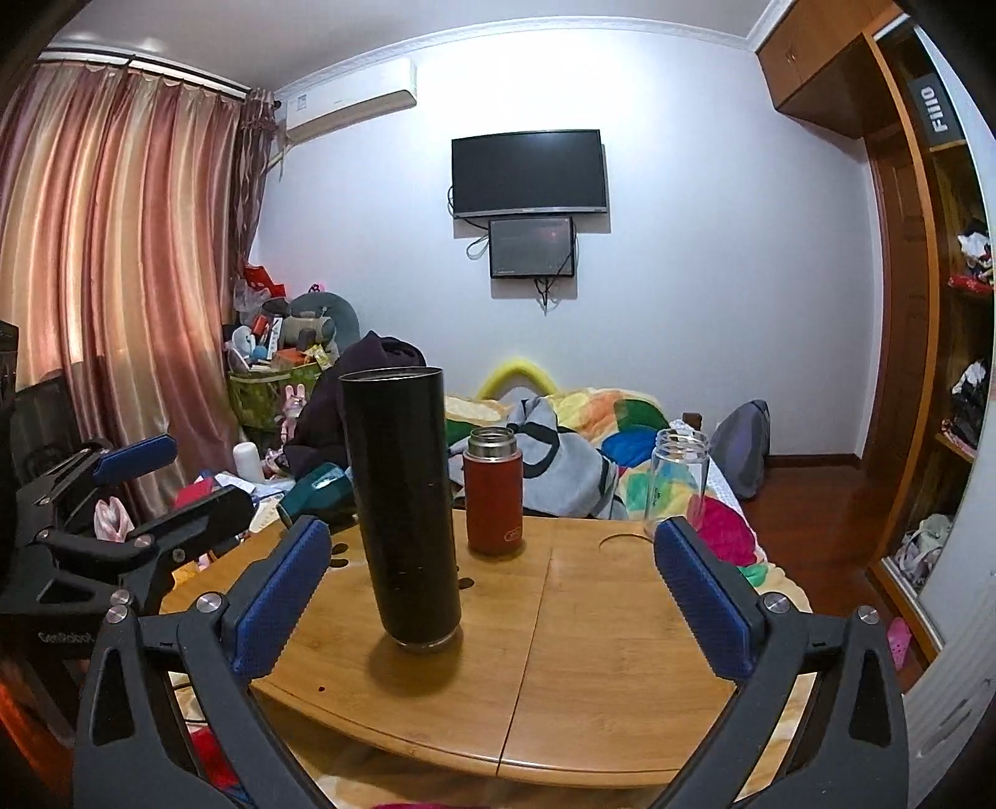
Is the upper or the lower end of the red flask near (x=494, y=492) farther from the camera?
Lower
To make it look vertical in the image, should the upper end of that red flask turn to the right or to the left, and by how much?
Turn it right by 3 degrees
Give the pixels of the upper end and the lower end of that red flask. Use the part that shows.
(x=490, y=426) and (x=497, y=557)
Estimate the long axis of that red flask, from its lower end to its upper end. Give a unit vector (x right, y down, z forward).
(-0.05, -0.99, -0.15)
